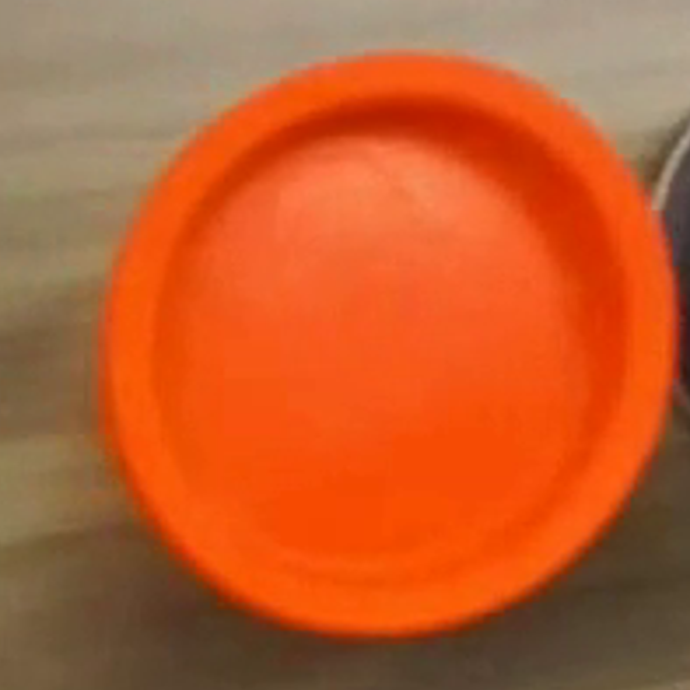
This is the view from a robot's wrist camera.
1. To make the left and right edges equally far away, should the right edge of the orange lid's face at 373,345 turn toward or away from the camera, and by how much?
Turn it 16 deg toward the camera
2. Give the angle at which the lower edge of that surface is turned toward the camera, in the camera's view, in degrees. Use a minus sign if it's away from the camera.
2
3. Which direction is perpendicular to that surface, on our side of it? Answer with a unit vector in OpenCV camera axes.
[0.27, -0.03, -0.96]
